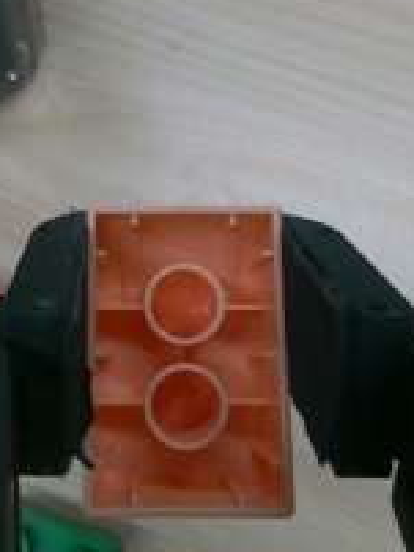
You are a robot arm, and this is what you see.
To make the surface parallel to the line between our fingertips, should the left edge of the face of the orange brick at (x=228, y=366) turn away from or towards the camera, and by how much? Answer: turn it 2° towards the camera
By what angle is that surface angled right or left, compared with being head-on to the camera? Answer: 8° right
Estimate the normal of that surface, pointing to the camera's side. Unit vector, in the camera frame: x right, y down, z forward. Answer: [0.10, -0.11, -0.99]
